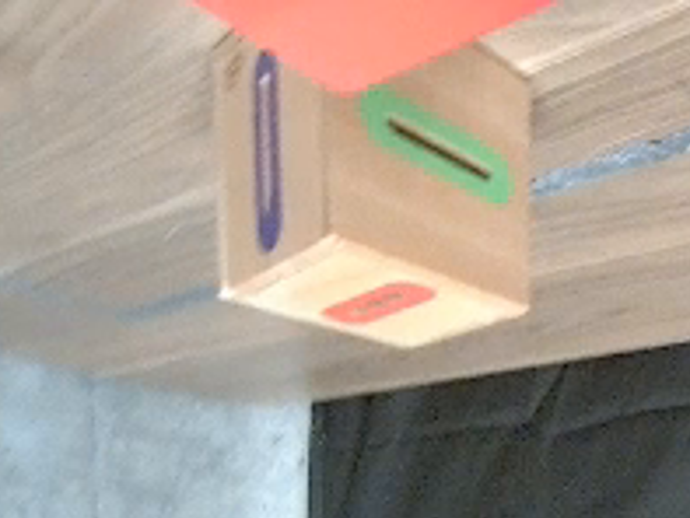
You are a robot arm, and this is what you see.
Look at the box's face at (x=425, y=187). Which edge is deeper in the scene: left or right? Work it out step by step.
Normal (right, down, forward): (0.36, -0.27, -0.89)
Result: The right edge.
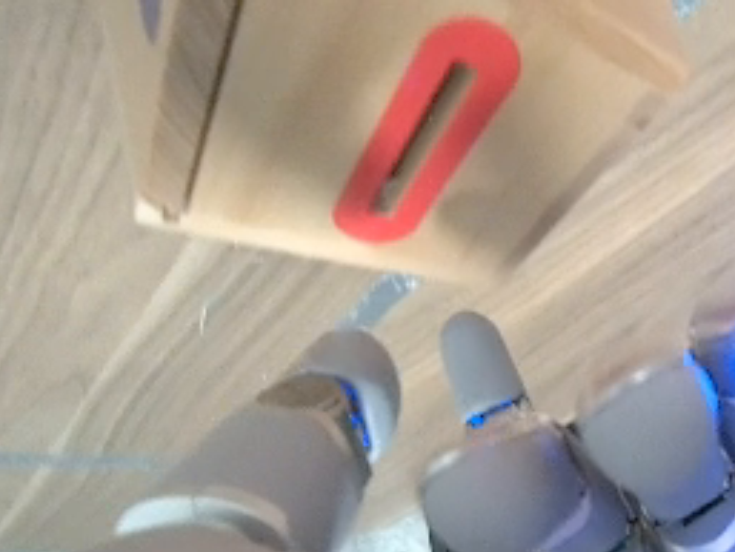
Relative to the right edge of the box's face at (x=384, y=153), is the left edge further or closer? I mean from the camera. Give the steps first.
Normal (right, down, forward): (0.12, 0.84, -0.52)
Result: Closer.
